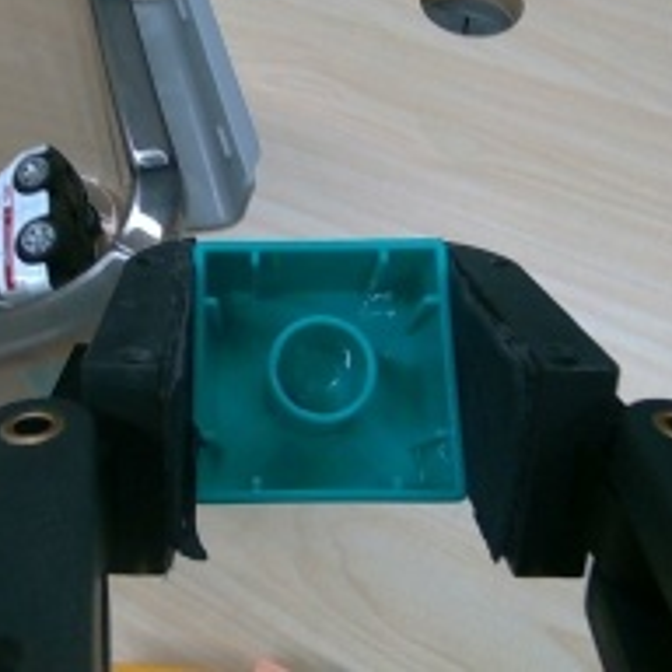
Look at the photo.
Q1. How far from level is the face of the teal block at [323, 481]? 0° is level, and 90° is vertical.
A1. 13°

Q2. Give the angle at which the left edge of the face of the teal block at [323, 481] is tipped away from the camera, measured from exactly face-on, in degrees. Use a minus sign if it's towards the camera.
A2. -3

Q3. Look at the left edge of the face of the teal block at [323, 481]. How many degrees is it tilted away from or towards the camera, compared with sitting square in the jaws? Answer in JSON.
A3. {"direction": "away", "degrees": 3}

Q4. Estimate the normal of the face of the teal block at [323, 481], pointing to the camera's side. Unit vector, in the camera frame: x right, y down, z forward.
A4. (0.07, -0.22, -0.97)

